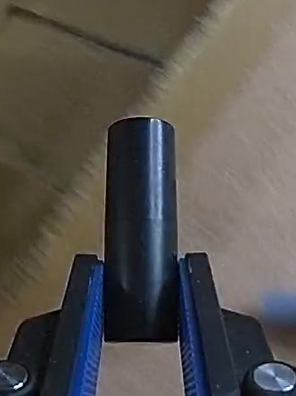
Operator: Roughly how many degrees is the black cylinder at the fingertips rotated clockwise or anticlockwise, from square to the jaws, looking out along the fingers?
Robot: 1° anticlockwise
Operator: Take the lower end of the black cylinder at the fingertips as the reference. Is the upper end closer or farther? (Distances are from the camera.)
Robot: Farther
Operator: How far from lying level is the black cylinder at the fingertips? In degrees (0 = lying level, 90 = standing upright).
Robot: 10°
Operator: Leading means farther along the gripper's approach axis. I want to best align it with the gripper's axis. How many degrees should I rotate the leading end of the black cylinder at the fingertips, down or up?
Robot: Turn it 50° down
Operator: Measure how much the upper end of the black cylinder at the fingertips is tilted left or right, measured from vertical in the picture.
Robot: 1° left
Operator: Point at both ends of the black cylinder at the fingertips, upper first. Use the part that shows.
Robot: (x=138, y=117) and (x=142, y=342)
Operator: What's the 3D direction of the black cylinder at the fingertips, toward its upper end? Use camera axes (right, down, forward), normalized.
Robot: [-0.02, -0.95, 0.31]
